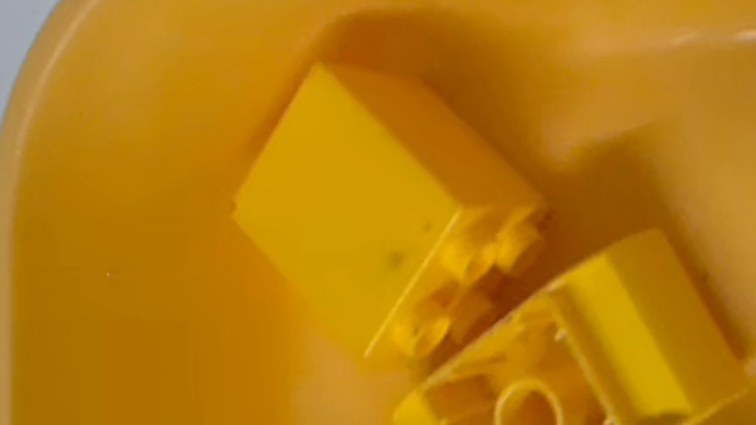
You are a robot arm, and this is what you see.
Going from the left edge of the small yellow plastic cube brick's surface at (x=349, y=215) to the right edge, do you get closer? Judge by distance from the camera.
yes
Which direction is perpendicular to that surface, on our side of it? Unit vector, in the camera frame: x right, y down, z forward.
[-0.59, 0.03, -0.81]
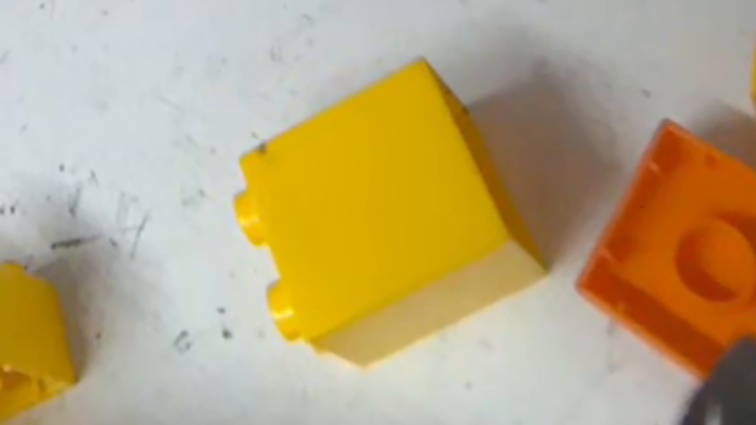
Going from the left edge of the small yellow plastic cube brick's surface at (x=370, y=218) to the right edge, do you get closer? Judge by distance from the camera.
yes
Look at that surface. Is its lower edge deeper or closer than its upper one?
closer
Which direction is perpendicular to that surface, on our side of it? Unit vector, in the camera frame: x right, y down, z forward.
[-0.28, -0.18, -0.94]
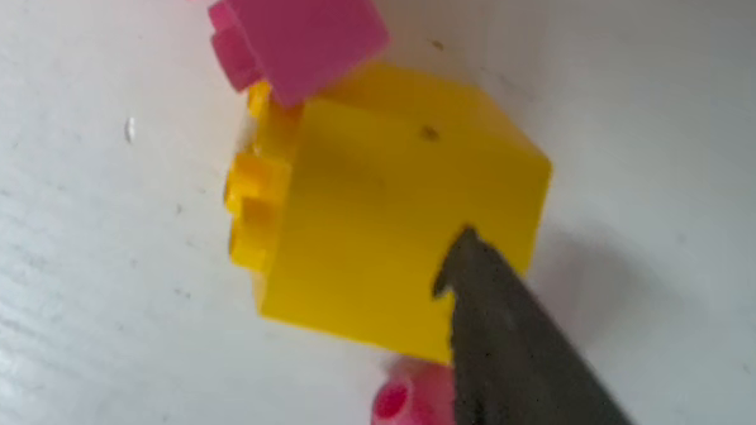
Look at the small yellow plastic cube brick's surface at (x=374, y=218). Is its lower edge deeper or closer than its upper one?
deeper
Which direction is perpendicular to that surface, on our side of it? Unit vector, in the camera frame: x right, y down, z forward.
[0.19, 0.41, -0.89]
